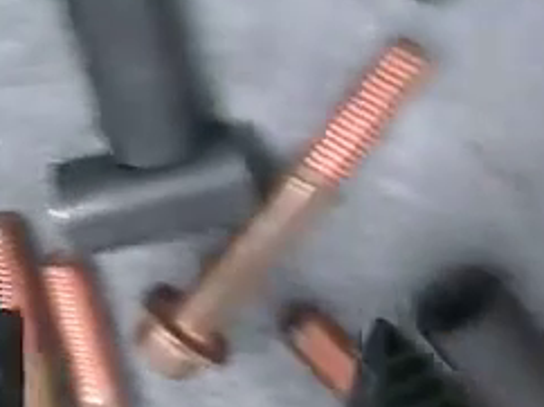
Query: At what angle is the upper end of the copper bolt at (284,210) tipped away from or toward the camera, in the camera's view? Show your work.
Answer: Ends: upper (420,48); lower (154,366)
Axis, lower to upper (right, down, forward): (0.62, -0.76, -0.18)
Result: Toward by 10 degrees.
